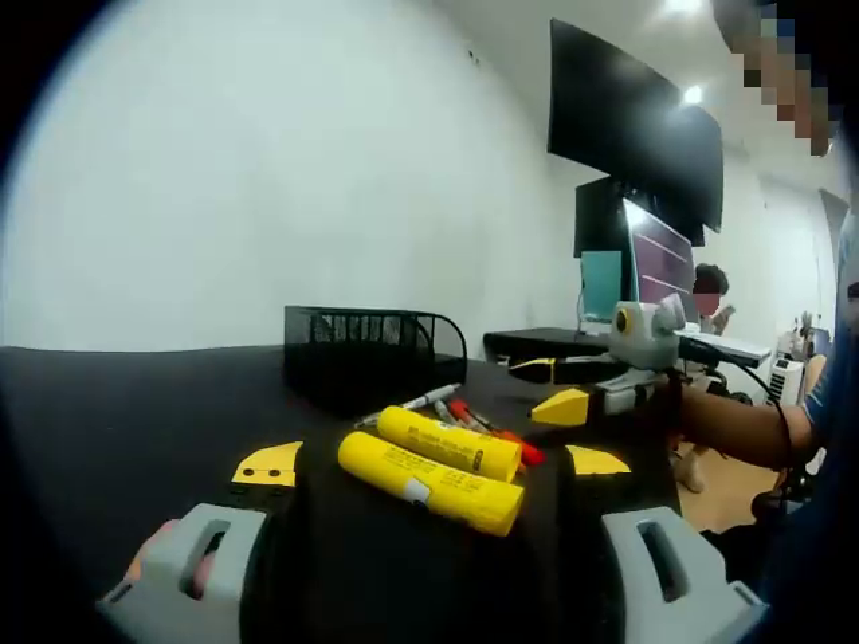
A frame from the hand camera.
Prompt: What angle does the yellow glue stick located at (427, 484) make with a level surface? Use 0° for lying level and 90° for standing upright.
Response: 2°

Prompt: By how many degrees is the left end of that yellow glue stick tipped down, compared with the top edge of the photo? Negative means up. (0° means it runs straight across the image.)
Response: -21

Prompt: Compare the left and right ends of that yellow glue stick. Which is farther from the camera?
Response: The left end

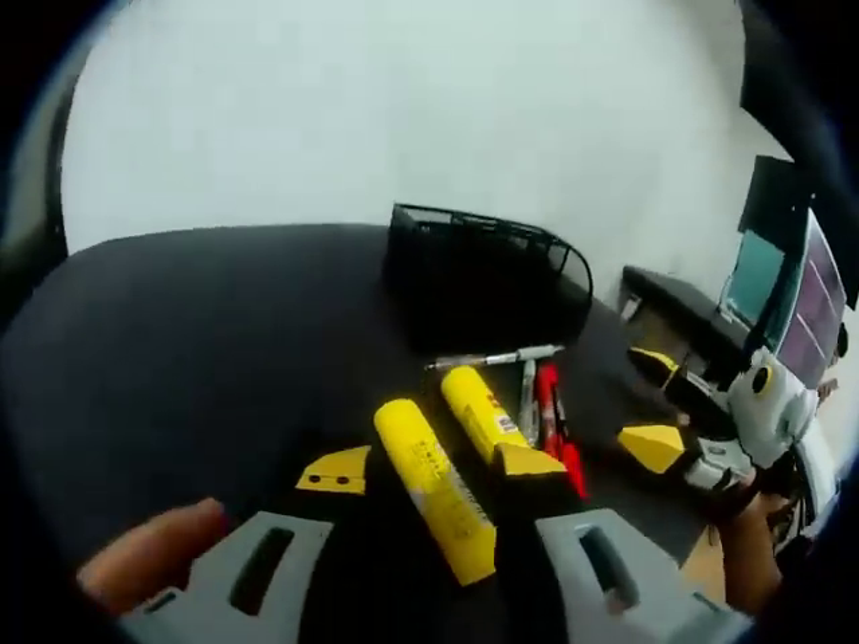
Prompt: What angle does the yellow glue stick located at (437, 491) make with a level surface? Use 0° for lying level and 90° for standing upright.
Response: 0°

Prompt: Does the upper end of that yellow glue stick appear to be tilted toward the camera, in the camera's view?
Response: Nope

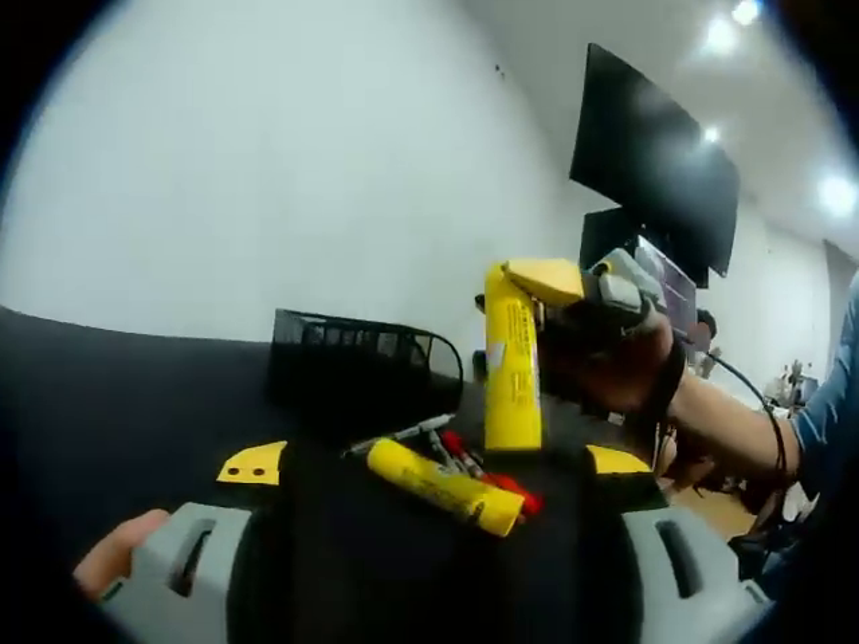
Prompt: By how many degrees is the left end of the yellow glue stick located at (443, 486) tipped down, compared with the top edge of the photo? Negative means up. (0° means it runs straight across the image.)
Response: -26

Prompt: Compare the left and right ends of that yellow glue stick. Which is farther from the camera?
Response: The left end

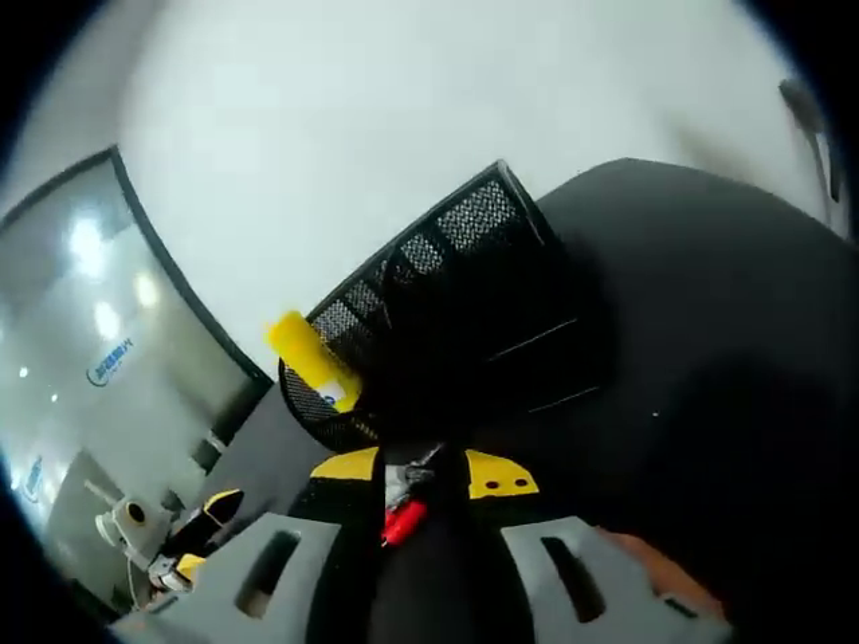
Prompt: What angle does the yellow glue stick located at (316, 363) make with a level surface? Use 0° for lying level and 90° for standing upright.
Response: 89°

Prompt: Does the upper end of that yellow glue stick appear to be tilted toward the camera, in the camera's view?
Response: Yep

